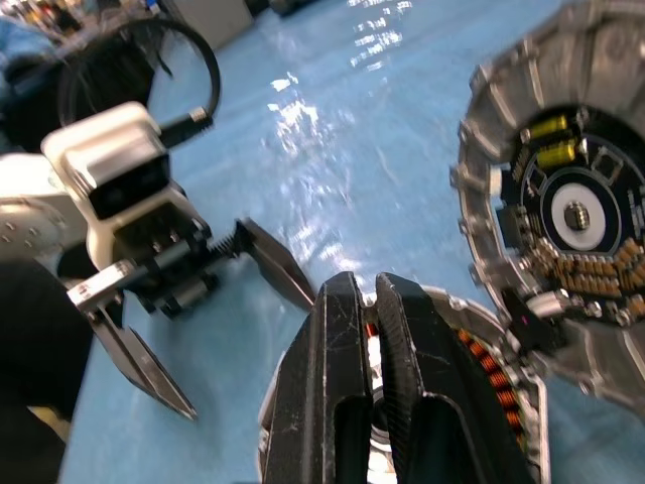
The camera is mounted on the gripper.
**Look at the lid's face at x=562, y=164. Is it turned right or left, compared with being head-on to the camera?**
Left.

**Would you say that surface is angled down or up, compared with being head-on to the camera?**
Down.

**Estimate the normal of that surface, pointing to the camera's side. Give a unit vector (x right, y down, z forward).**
[-0.93, 0.26, -0.26]

